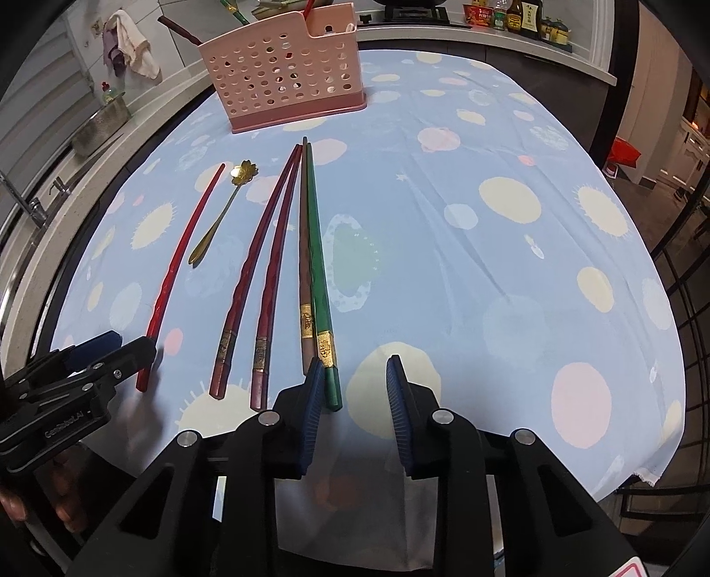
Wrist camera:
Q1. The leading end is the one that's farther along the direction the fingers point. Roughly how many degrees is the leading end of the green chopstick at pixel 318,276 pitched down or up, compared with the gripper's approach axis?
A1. 45 degrees up

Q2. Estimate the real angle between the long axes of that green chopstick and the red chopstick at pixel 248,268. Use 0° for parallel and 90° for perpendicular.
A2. 13 degrees

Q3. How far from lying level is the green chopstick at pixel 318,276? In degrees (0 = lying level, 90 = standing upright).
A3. 1 degree

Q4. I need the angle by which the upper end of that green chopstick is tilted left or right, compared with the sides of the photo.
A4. 6 degrees left

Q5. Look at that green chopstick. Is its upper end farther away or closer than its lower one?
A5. farther away

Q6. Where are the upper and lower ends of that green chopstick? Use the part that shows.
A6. 308,142 and 335,411

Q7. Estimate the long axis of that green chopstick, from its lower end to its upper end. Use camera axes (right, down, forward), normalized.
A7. (-0.15, -0.83, 0.53)

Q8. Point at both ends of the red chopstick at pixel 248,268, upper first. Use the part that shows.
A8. 298,144 and 216,398

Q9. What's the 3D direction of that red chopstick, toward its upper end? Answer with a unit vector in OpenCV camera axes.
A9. (0.08, -0.86, 0.50)

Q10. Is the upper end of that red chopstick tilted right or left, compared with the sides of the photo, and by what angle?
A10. 18 degrees right

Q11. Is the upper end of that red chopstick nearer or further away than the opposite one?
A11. further away

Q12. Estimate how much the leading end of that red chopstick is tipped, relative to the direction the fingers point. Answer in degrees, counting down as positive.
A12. -47

